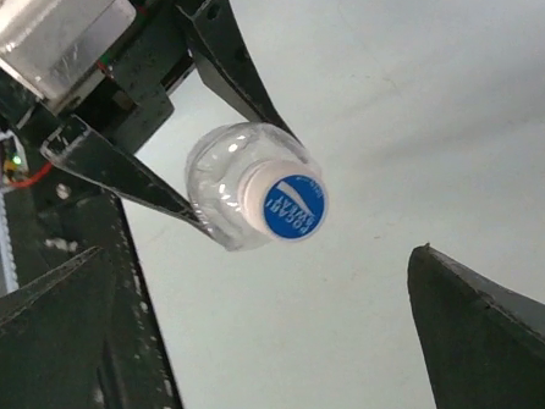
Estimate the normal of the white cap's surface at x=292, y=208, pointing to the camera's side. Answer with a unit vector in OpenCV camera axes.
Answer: [0.26, 0.16, -0.95]
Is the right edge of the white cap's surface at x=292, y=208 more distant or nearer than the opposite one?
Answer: More distant.
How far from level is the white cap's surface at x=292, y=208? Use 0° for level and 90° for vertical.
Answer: 39°.
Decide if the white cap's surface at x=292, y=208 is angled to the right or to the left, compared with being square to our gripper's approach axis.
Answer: To the right.
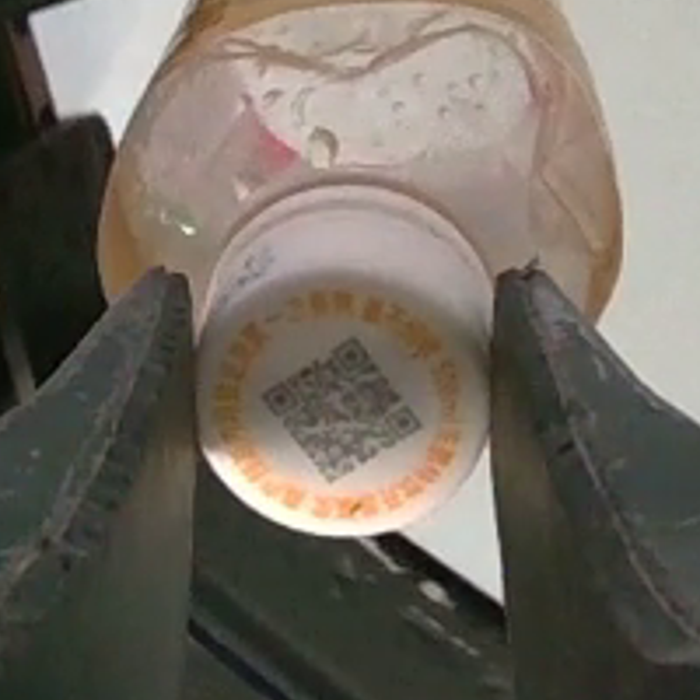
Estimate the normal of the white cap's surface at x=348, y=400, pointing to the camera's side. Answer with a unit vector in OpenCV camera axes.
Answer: [0.01, 0.45, -0.89]
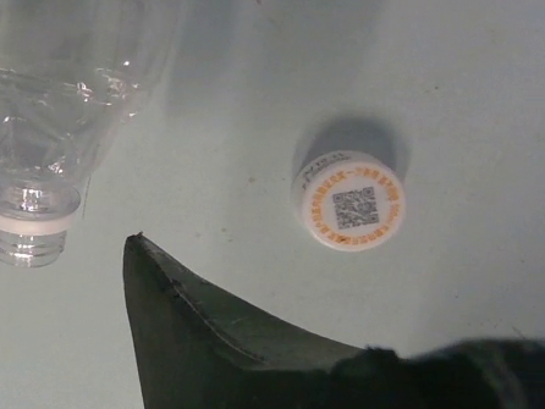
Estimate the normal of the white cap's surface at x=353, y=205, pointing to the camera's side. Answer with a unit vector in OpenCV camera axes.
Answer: [0.17, 0.27, -0.95]
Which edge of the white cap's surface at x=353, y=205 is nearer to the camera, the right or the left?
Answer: The left edge.
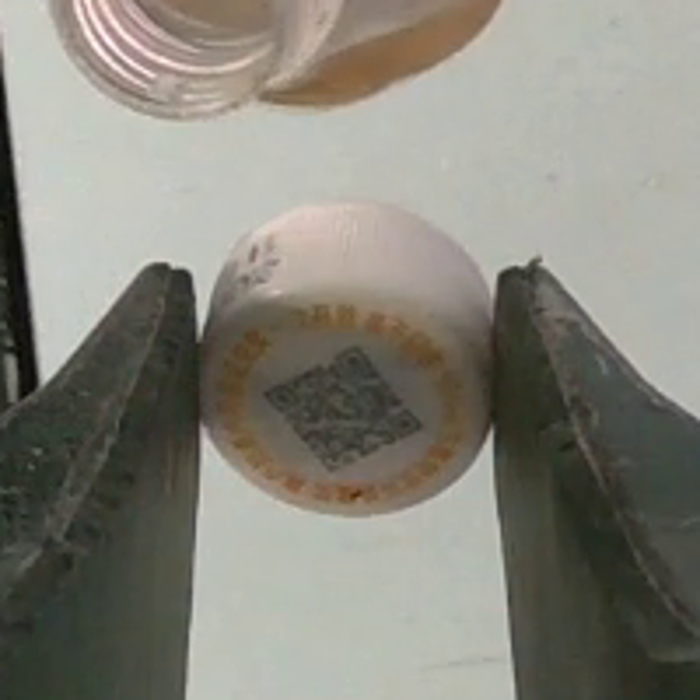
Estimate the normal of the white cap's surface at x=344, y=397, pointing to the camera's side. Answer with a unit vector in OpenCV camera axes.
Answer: [-0.03, 0.57, -0.82]
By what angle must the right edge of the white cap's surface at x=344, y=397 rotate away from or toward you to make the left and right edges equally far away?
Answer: Turn it 2° away from me.
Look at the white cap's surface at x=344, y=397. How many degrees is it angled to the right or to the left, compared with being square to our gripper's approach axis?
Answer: 1° to the left.
